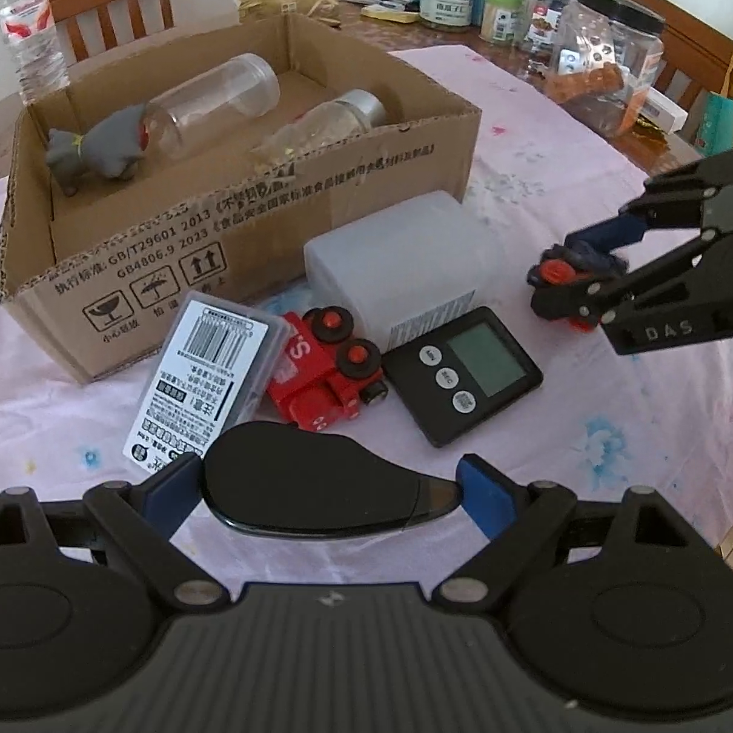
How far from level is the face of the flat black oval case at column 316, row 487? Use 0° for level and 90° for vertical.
5°.

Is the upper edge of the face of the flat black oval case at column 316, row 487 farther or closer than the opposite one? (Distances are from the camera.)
Farther.

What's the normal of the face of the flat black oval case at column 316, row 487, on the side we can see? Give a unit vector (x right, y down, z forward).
(0.06, -0.56, -0.83)

